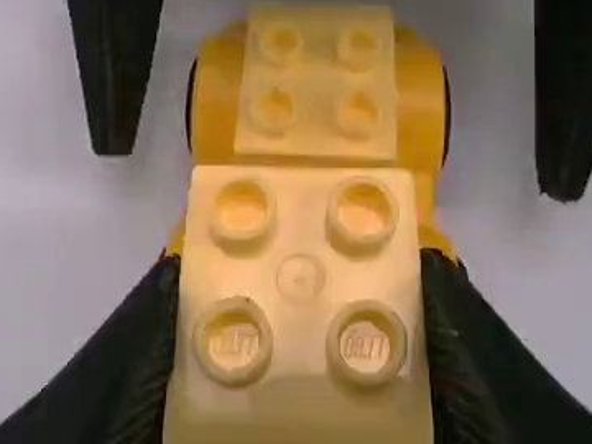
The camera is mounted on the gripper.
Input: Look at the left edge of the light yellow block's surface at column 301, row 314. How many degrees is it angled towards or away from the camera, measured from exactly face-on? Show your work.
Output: Normal (right, down, forward): x=-0.03, y=-0.26, z=-0.97
Result: 1 deg away
